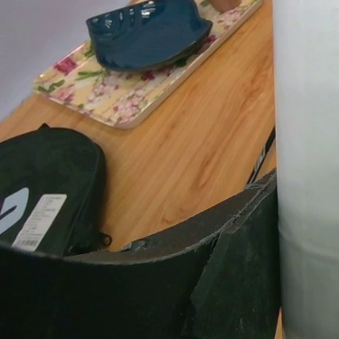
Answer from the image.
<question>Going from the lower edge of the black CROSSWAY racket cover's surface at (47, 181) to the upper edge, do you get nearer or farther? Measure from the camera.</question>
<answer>Farther.</answer>
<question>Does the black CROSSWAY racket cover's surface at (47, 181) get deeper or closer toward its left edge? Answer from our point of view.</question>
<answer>Deeper.</answer>
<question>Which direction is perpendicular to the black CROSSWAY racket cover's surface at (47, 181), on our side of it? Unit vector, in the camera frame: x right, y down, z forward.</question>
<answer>[-0.58, -0.45, -0.68]</answer>
